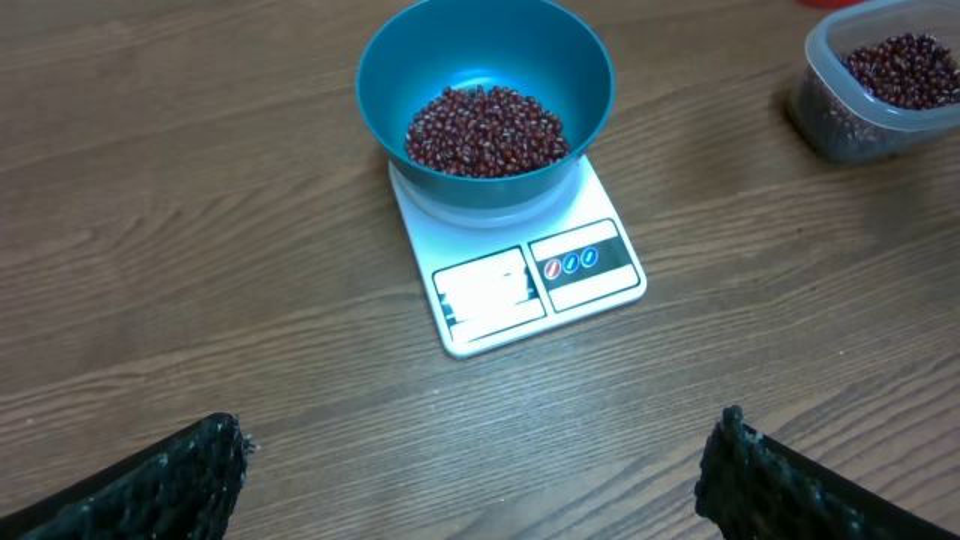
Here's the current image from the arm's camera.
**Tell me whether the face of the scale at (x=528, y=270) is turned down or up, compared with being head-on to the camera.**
up

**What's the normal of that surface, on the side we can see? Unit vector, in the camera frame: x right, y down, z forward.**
(0.03, -0.32, -0.95)

